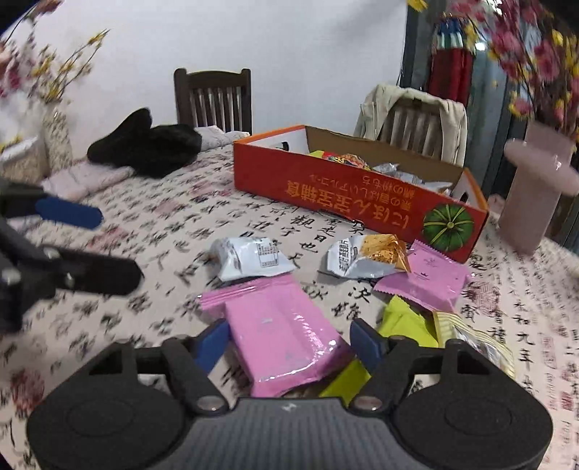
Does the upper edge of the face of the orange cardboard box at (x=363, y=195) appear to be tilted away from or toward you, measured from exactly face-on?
toward
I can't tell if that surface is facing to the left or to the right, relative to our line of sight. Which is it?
left
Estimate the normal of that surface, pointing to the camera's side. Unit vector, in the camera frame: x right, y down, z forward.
[-0.48, 0.47, -0.74]
